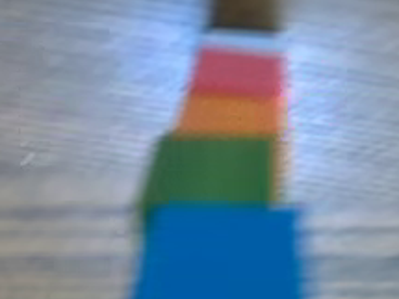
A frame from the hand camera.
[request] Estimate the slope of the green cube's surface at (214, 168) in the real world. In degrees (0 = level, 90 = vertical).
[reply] 86 degrees
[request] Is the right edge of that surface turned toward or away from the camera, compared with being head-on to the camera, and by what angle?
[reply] 1 degree away
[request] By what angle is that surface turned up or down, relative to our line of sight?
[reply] 56 degrees up
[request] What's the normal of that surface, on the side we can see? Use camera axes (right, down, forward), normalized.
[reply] x=0.00, y=-0.85, z=-0.53
